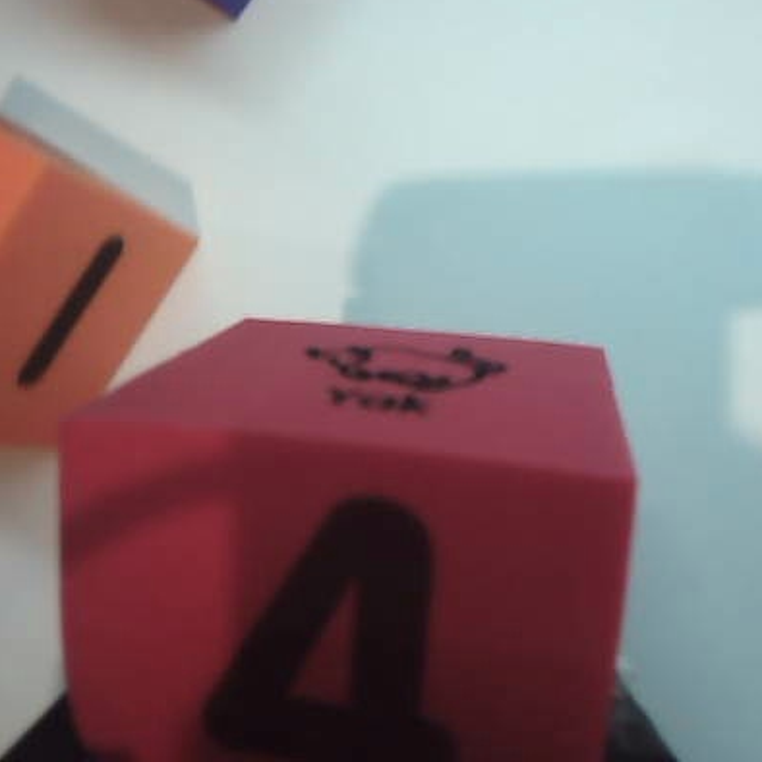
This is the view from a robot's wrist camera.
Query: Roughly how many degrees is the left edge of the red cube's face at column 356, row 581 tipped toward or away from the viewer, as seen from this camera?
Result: Away by 12 deg.
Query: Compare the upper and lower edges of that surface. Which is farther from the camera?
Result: Lower.
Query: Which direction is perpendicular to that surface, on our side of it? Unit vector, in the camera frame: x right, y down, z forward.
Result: [-0.17, 0.19, -0.97]
